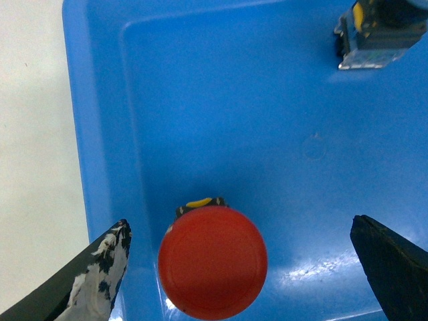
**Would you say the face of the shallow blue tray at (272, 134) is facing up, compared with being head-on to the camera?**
Yes.

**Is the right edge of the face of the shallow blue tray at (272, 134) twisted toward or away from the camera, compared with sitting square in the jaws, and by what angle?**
Away from the camera by 3 degrees.

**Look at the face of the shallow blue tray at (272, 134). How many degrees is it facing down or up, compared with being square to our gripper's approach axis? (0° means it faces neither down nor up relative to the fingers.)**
Up by 38 degrees.

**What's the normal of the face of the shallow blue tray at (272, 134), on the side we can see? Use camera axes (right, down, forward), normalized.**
(0.01, -0.15, -0.99)

